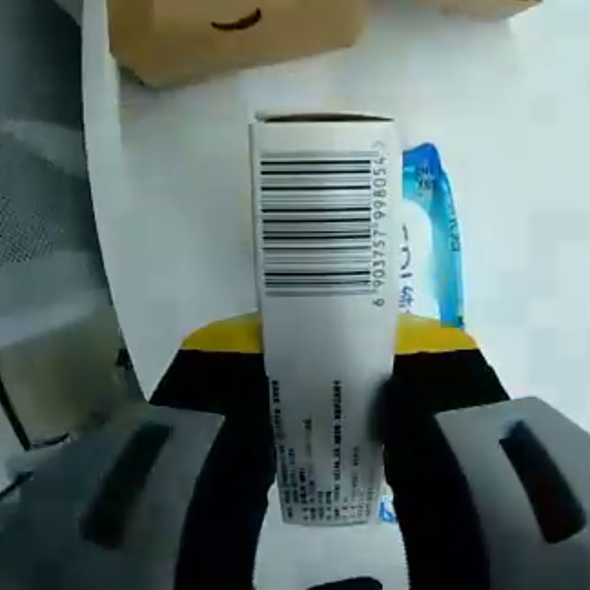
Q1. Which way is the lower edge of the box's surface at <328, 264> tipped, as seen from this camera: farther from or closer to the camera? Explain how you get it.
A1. Normal (right, down, forward): (-0.01, 0.34, -0.94)
Result: Farther

